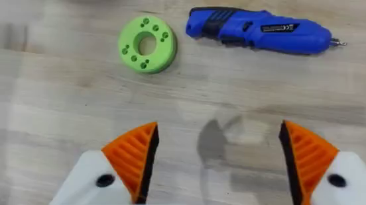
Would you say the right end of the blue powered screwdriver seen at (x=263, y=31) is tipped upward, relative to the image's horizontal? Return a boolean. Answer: false
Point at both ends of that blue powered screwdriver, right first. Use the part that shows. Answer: (x=346, y=45) and (x=186, y=18)
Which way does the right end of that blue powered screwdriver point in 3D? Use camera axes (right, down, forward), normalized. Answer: (0.93, 0.21, -0.30)
